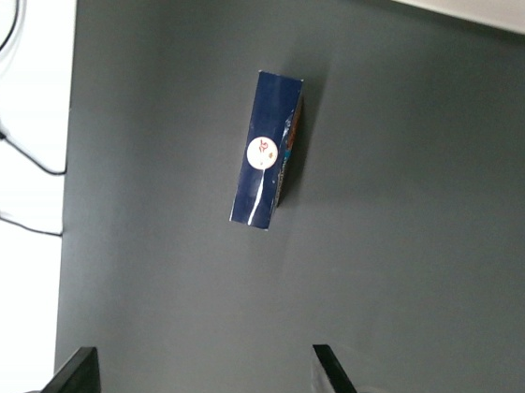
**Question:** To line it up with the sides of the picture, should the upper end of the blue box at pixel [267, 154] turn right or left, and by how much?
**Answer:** turn it left by 12°

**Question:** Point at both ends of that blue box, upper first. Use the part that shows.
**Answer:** [284, 76] and [251, 226]

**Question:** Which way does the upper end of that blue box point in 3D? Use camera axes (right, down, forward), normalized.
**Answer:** x=0.20, y=-0.95, z=-0.23

